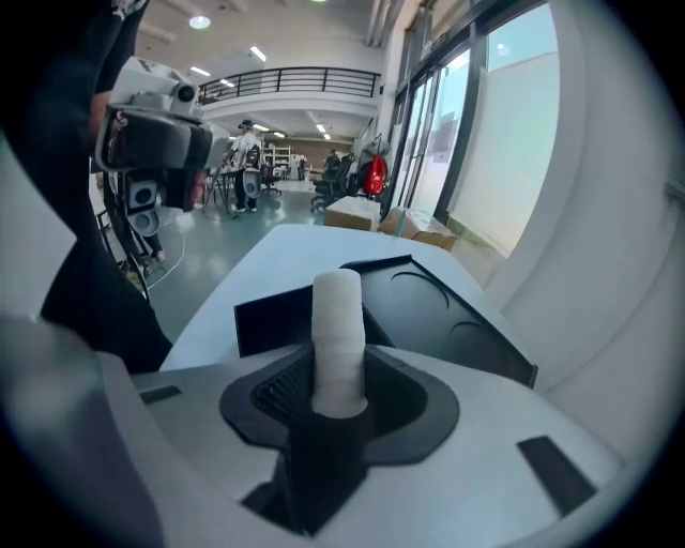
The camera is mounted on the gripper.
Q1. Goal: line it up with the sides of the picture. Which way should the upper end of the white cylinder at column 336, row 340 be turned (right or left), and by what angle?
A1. Turn it 3 deg right

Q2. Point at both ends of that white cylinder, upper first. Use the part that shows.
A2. column 333, row 269 and column 340, row 418

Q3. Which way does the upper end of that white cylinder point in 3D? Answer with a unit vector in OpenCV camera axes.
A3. [-0.05, -0.94, 0.33]

